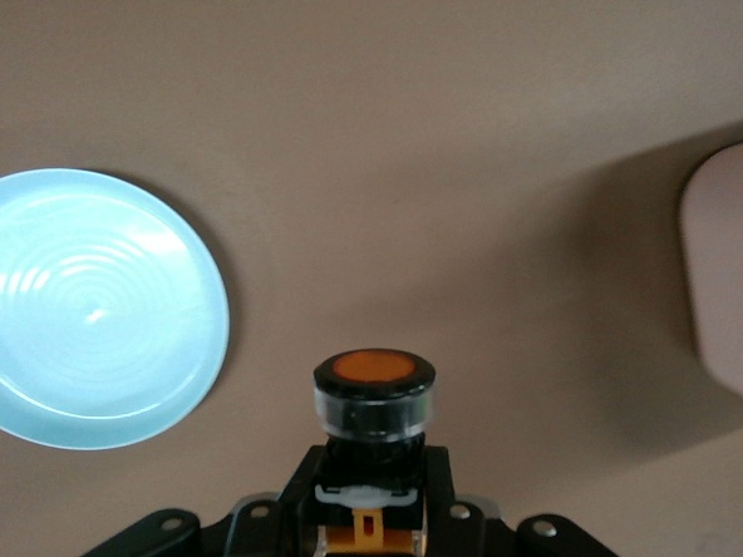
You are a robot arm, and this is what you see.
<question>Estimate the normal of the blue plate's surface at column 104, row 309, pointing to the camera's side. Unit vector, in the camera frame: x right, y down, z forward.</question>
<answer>x=0.06, y=0.16, z=-0.99</answer>
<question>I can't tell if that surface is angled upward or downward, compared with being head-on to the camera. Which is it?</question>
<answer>down</answer>
